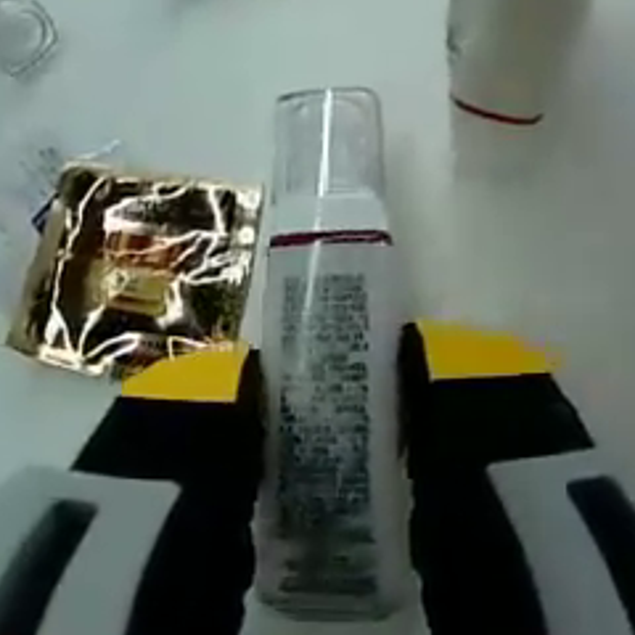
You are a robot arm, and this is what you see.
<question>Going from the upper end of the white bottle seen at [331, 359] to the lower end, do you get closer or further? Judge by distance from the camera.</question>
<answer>closer</answer>
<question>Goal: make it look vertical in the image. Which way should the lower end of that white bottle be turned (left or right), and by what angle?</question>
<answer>turn it left by 2°</answer>
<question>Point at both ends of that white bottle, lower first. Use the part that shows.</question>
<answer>[338, 619] and [324, 90]</answer>
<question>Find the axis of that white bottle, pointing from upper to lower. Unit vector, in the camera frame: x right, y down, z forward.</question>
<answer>[0.02, 0.97, -0.26]</answer>
